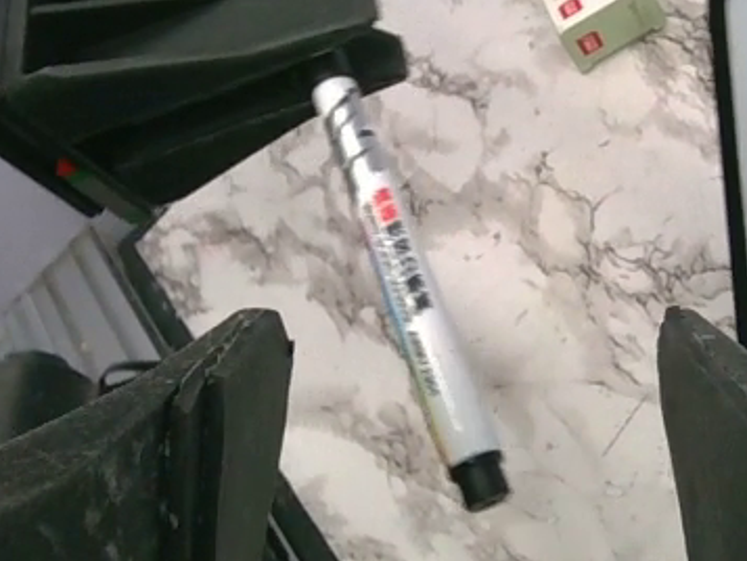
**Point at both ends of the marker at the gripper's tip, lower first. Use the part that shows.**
<488, 507> and <333, 75>

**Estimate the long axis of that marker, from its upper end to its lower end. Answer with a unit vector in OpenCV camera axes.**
[0.27, 0.81, -0.51]

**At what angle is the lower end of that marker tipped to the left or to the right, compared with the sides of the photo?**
20 degrees right

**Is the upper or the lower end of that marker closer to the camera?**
lower

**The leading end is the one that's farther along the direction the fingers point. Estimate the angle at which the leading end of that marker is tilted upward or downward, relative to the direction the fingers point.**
6 degrees up

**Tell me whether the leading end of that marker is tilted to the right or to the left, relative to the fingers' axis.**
left

